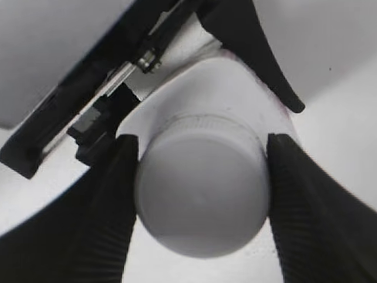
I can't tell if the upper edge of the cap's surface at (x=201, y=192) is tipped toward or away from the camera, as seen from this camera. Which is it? toward the camera
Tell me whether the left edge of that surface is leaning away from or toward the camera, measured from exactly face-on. away from the camera
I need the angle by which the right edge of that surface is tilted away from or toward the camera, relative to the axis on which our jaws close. toward the camera by 9 degrees
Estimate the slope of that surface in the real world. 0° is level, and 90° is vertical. 1 degree
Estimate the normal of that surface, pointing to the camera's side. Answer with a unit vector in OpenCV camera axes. x=-0.17, y=0.31, z=-0.94
